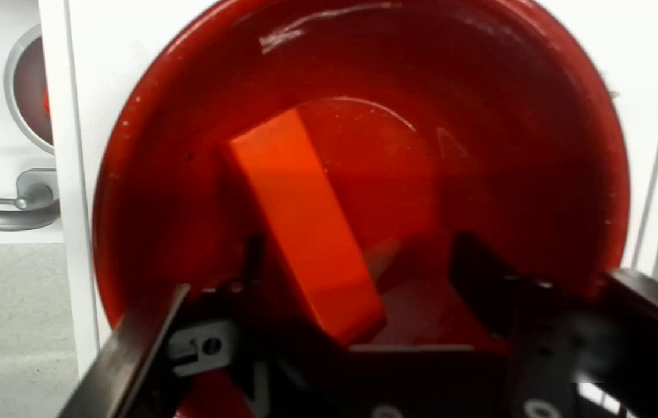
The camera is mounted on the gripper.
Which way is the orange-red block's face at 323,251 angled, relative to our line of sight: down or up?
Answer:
Down.
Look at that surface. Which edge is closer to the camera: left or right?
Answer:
The left edge.
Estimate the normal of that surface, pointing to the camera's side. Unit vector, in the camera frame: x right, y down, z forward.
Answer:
(0.42, 0.08, -0.90)
